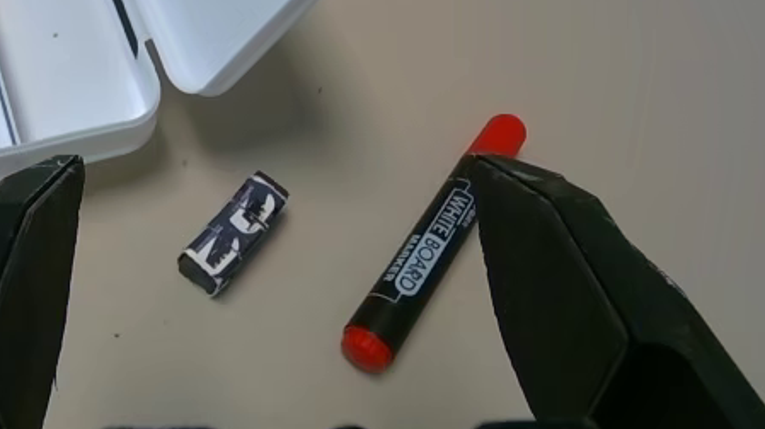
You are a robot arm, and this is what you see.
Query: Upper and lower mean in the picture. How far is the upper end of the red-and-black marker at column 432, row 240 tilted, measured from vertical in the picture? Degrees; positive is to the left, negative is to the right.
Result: -30
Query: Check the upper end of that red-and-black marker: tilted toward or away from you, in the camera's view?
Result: away
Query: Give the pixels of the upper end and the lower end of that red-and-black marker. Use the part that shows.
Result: column 505, row 111 and column 358, row 367
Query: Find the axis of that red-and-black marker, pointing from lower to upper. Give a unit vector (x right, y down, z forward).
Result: x=0.44, y=-0.69, z=0.57
